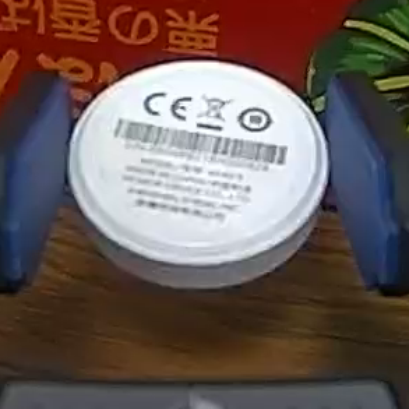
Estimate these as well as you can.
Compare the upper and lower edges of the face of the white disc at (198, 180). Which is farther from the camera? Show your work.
Normal (right, down, forward): (0.00, -0.45, -0.89)
Result: Upper
